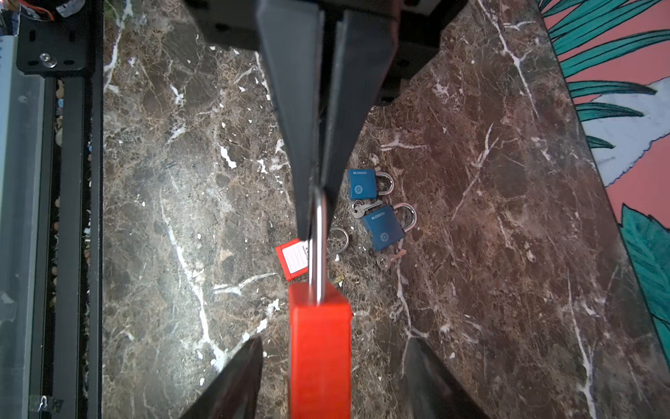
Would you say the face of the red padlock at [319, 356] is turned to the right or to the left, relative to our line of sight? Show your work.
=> Normal (right, down, forward): x=0.20, y=-0.03, z=-0.98
Result: right
